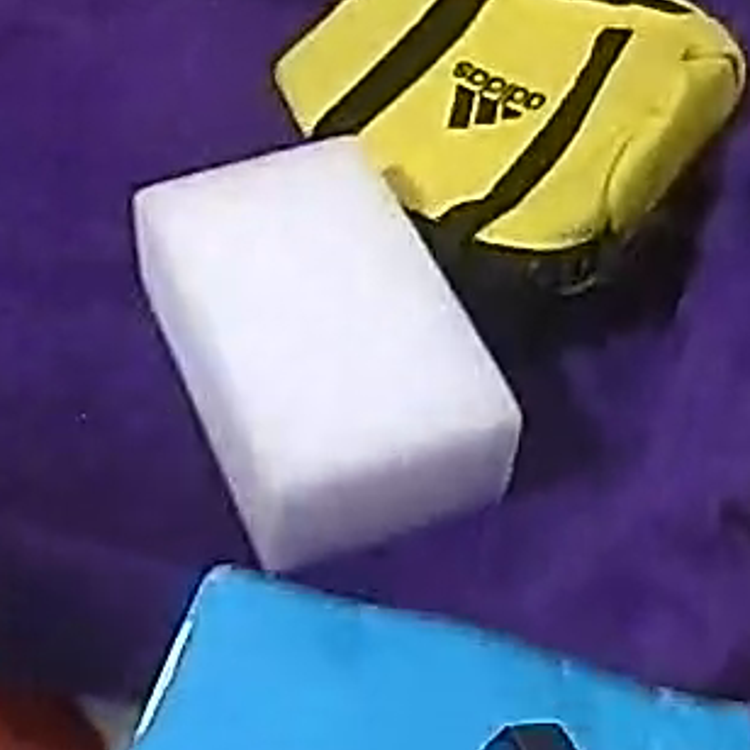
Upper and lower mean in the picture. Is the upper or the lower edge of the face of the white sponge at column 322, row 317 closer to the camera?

Lower.

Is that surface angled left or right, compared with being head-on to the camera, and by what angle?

Right by 1 degree.

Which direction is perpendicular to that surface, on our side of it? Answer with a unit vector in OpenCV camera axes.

[0.04, -0.61, -0.79]

